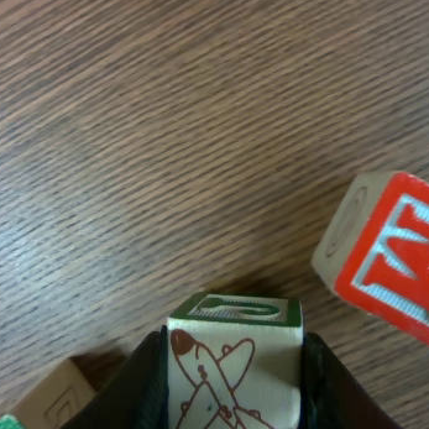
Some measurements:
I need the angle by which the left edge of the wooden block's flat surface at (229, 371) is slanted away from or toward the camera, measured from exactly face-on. Away from the camera by 7 degrees
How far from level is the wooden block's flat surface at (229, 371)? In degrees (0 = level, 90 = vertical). 3 degrees
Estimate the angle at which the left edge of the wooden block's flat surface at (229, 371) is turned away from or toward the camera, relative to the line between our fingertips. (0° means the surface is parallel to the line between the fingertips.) Away from the camera by 6 degrees
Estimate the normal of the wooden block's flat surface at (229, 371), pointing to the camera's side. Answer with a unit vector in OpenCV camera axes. (-0.15, 0.06, -0.99)
